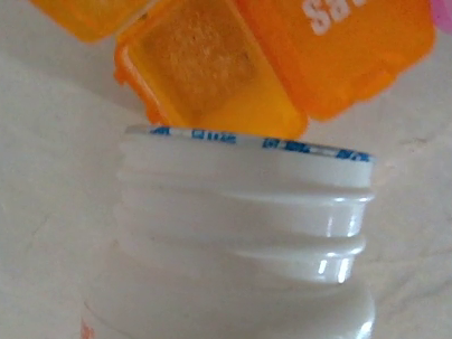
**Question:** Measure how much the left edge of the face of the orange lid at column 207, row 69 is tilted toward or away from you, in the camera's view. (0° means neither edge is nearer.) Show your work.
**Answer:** Normal (right, down, forward): [0.07, 0.32, -0.94]
Result: Toward by 2 degrees.

